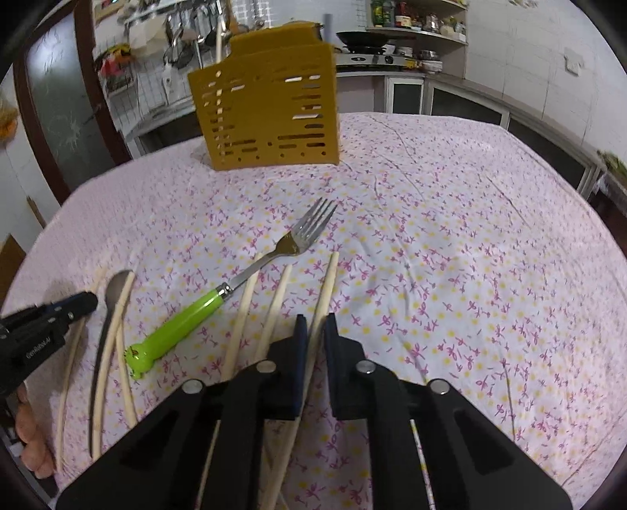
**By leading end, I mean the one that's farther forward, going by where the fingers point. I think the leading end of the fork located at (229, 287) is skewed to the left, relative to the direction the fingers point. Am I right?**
no

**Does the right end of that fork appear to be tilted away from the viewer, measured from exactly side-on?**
yes

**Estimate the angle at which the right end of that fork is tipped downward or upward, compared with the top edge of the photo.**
37° up

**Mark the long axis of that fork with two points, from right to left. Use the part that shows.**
(339, 208) and (126, 369)

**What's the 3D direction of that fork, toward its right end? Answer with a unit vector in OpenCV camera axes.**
[0.69, -0.55, 0.47]

